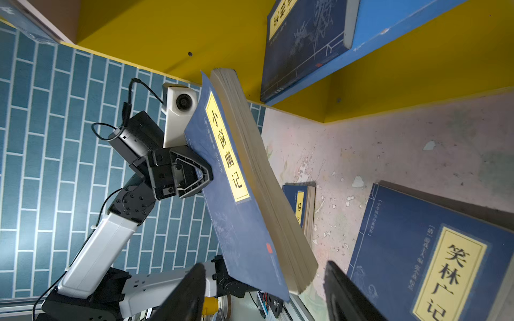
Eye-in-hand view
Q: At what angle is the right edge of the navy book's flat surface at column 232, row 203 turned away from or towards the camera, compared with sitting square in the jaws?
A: 51° towards the camera
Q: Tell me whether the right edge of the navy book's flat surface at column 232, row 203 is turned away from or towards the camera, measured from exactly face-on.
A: Towards the camera
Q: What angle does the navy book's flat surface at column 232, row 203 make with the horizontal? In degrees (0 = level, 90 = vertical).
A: 29°
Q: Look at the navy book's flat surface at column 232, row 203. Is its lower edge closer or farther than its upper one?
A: Farther
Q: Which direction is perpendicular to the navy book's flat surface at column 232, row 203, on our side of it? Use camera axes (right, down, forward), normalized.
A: (-0.79, 0.20, -0.58)
